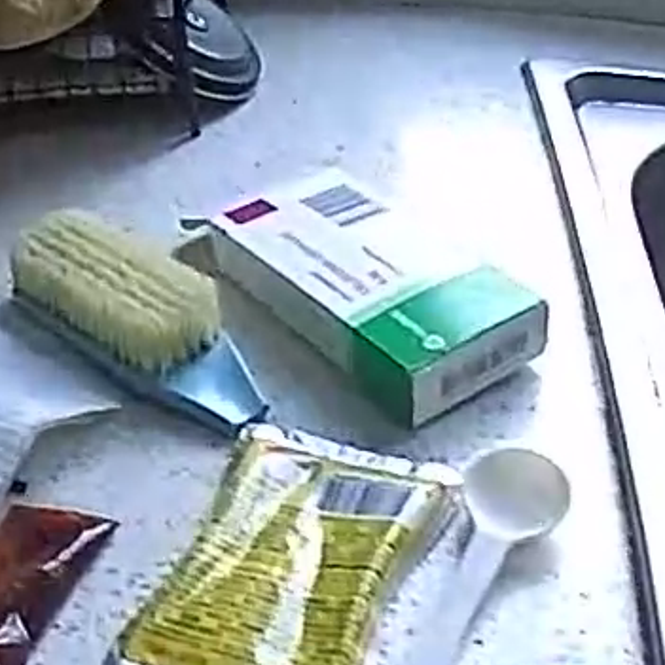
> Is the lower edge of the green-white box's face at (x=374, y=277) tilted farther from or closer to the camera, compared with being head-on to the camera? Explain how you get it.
Normal (right, down, forward): (-0.05, -0.77, -0.64)
Result: closer
